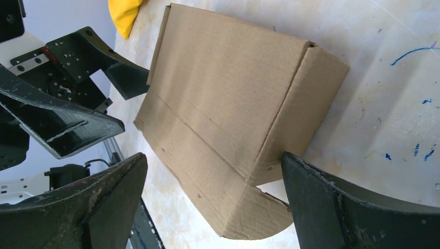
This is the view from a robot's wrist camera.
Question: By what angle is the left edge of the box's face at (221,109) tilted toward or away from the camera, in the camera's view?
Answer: Away by 47°

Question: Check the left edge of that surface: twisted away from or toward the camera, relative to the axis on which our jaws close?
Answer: Away

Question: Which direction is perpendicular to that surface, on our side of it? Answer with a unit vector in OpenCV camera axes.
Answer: x=-0.73, y=-0.06, z=-0.68

